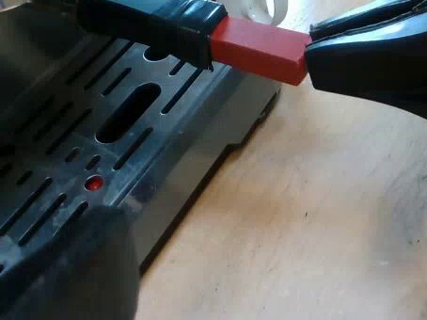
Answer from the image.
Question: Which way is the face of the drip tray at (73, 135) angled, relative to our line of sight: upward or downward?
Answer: up

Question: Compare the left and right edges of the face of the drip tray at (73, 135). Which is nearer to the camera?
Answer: right

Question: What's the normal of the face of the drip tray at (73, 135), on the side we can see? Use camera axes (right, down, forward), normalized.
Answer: x=-0.17, y=-0.63, z=-0.76

